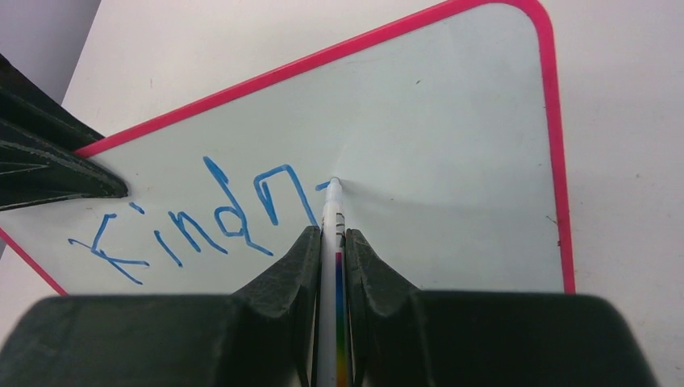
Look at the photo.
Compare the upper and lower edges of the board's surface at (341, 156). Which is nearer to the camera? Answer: Upper.
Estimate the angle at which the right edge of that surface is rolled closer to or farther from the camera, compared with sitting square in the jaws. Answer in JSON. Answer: {"direction": "closer", "degrees": 6}
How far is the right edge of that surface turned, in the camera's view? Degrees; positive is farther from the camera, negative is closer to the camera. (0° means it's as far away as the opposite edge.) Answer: -6
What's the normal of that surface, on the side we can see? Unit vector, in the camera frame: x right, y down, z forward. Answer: x=-0.09, y=0.48, z=-0.87
